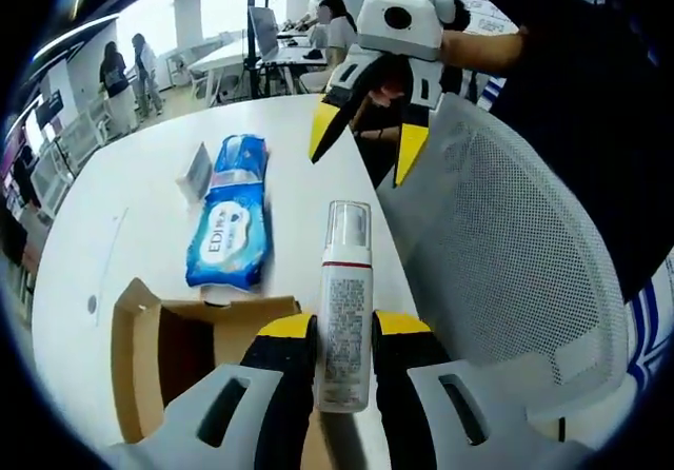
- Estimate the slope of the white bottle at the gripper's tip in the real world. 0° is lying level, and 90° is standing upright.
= 5°
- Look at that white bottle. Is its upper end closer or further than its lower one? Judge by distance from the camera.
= further
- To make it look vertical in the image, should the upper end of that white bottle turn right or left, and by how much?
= turn it 3° left
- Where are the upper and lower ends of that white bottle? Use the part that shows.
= (351, 201) and (340, 413)
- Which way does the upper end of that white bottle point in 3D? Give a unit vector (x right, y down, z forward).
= x=0.07, y=-0.88, z=0.47
